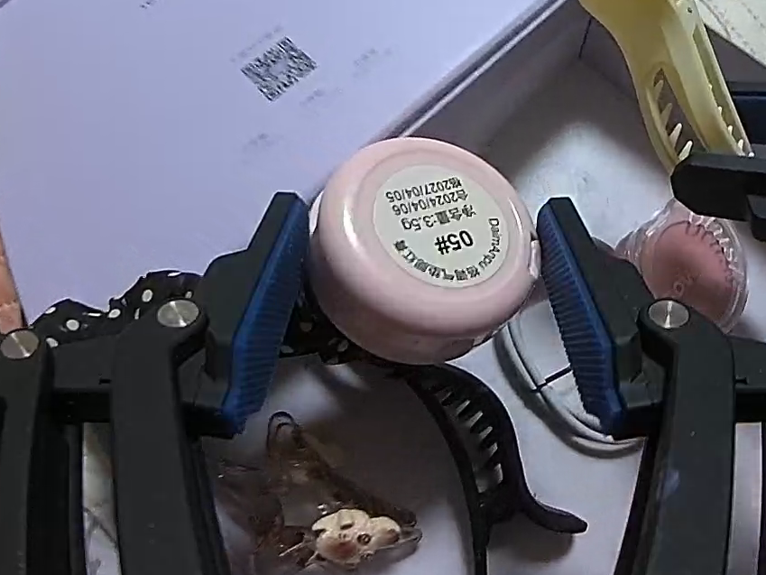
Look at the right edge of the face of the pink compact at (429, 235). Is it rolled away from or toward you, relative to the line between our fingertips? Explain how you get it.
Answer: Normal (right, down, forward): x=0.25, y=-0.39, z=-0.88
Line between the fingertips: x=1.00, y=0.01, z=-0.05
Result: Away
